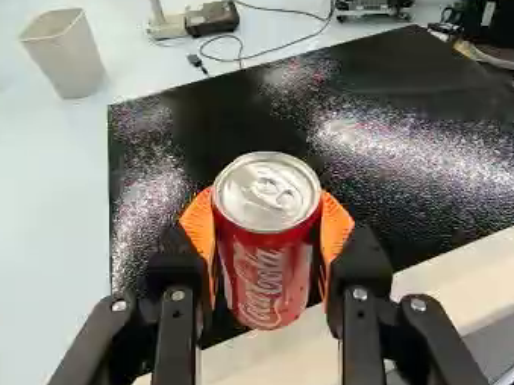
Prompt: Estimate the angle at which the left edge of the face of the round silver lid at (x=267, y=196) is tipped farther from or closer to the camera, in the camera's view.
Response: farther by 2 degrees

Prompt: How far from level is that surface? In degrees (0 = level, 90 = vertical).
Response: 5 degrees

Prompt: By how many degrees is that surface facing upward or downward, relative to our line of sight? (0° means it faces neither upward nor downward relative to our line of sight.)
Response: up by 38 degrees

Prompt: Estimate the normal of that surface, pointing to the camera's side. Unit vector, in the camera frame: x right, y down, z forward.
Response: x=-0.04, y=-0.62, z=-0.78

